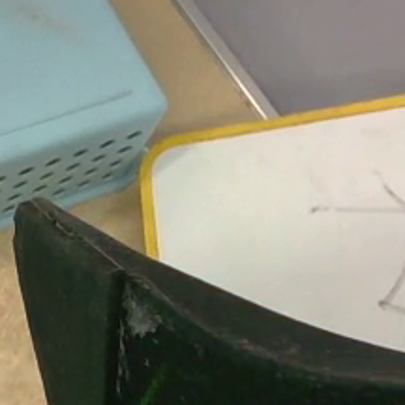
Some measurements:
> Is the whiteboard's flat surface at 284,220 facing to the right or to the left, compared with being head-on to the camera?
Left.
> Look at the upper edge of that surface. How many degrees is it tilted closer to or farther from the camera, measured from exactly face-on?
16 deg farther.
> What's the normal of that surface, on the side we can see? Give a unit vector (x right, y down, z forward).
[-0.22, -0.29, -0.93]
